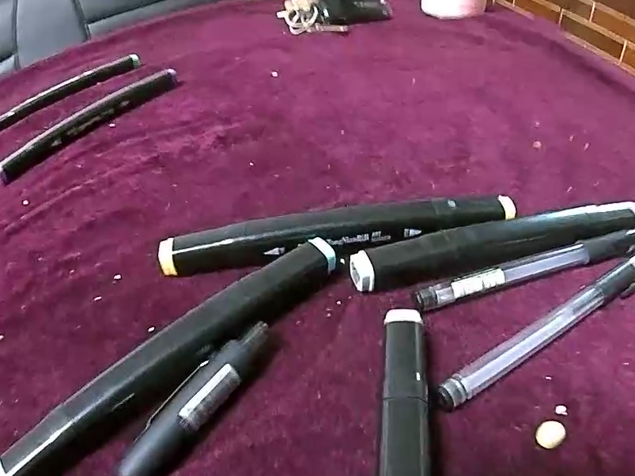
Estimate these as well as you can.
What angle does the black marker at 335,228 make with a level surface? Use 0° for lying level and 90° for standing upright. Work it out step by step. Ends: right 515,209; left 159,262
Axis, left to right (right, down, forward): x=0.99, y=-0.15, z=0.08
Up: x=-0.04, y=-0.75, z=-0.66
Result: 1 degree
